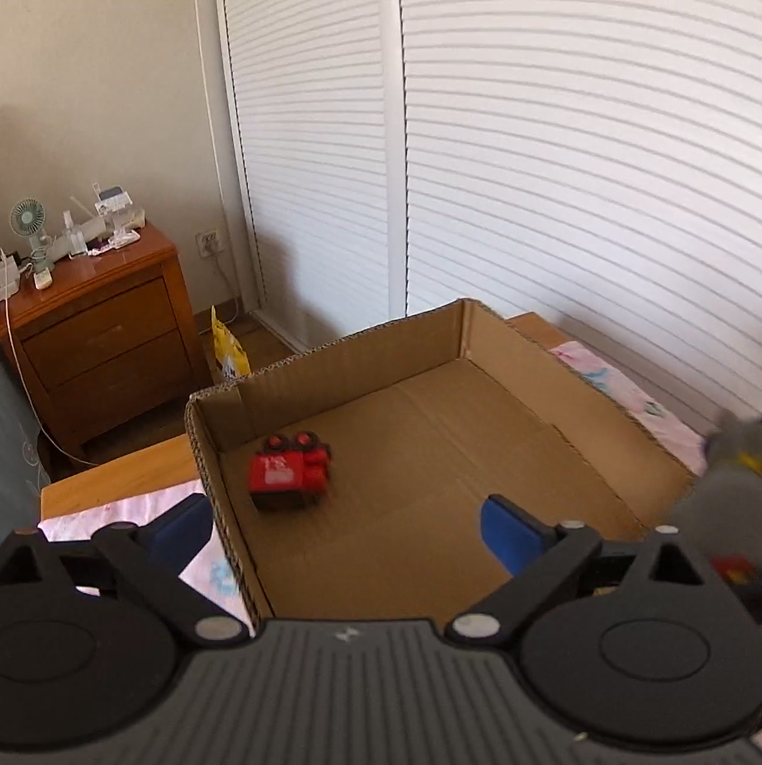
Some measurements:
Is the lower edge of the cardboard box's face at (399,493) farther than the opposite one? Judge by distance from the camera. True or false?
false
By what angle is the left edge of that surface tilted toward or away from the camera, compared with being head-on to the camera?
0°
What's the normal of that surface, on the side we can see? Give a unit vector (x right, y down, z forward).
[-0.04, -0.78, -0.63]
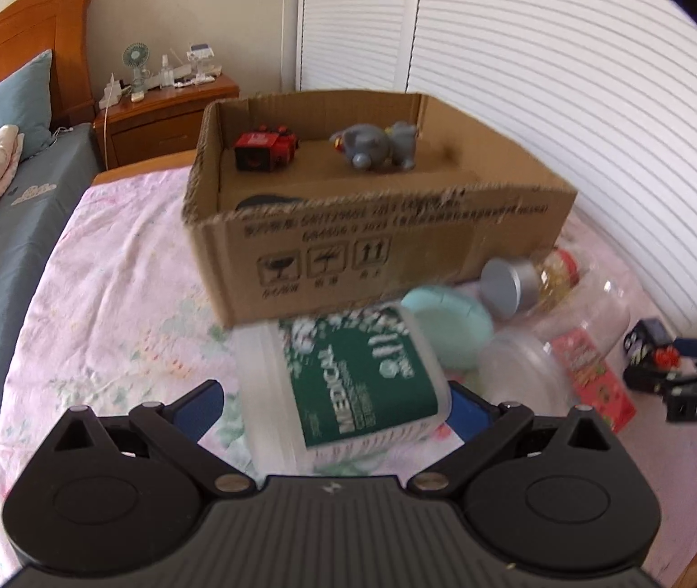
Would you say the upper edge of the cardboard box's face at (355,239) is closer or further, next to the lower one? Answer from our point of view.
closer
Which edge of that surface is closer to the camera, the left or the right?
left
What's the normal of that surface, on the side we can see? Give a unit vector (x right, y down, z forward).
[0.32, 0.70, -0.64]
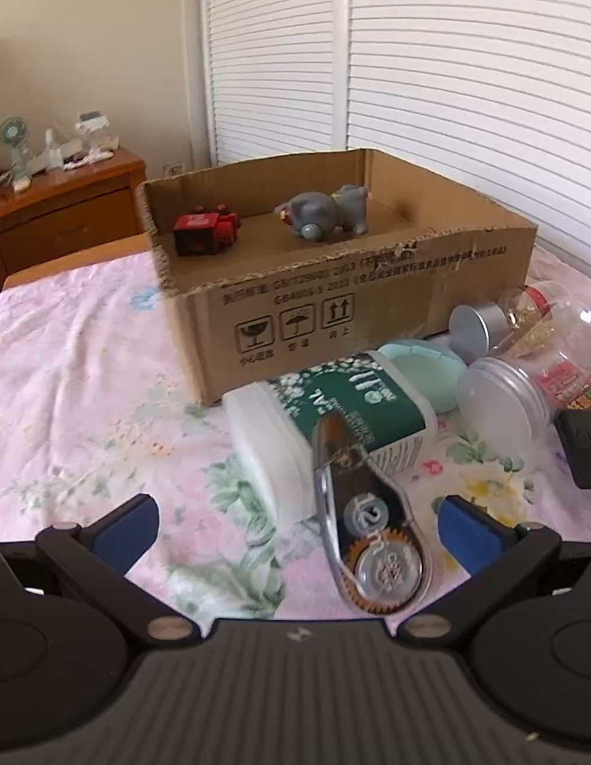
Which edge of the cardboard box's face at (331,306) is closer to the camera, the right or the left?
left
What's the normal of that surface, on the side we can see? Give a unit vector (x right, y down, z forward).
[0.40, 0.62, -0.68]
